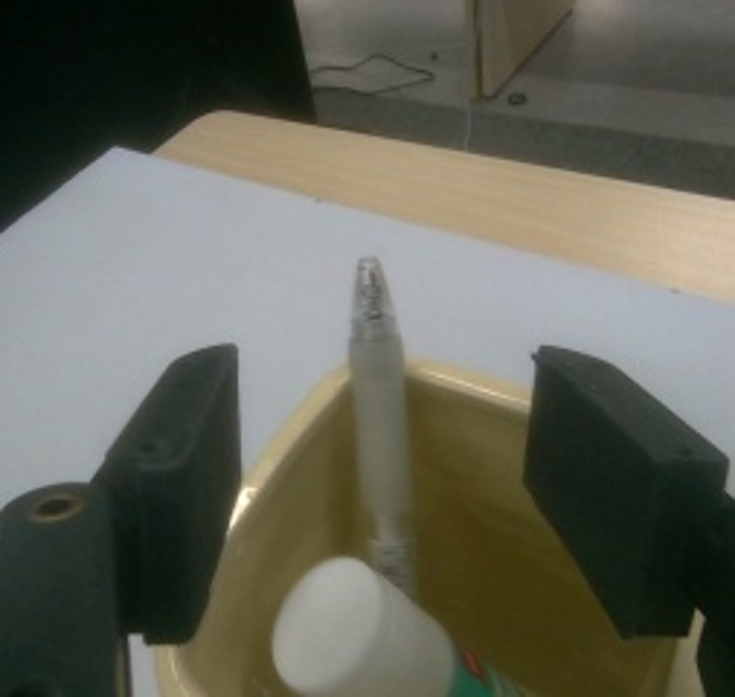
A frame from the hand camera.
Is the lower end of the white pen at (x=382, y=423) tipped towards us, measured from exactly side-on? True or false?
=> False.
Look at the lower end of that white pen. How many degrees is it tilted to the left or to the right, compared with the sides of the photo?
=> 5 degrees to the right.
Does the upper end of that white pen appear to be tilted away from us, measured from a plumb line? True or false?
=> True.
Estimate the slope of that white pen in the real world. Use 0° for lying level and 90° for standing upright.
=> 61 degrees.
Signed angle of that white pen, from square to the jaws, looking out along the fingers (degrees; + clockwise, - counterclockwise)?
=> -7
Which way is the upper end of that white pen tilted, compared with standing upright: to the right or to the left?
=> To the right.
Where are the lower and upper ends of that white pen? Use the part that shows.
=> (x=397, y=597) and (x=368, y=259)
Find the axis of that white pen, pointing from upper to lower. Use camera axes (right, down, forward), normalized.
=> x=0.09, y=0.94, z=0.33
